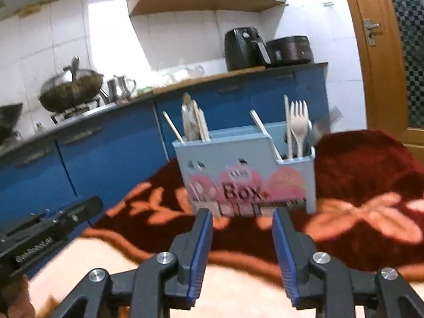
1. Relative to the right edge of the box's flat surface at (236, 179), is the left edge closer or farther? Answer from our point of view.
farther
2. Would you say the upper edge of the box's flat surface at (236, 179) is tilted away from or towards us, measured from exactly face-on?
towards us
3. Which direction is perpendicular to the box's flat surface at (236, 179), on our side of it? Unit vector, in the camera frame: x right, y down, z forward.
(-0.39, 0.33, -0.86)
